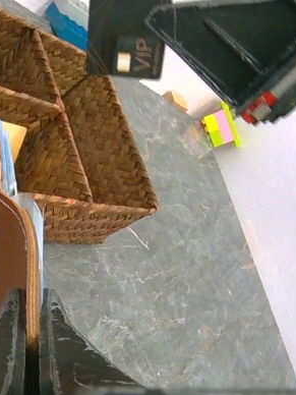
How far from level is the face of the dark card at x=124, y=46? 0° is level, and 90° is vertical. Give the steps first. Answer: Normal (right, down, forward): (-0.15, 0.45, -0.88)
Up: (0.79, -0.44, -0.44)
Result: 86 deg
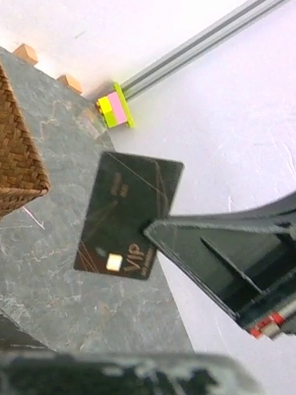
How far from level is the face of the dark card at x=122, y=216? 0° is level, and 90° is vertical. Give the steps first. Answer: Normal (right, down, forward): (0.30, 0.29, -0.91)
Up: (0.85, -0.43, -0.30)
Result: 66 deg
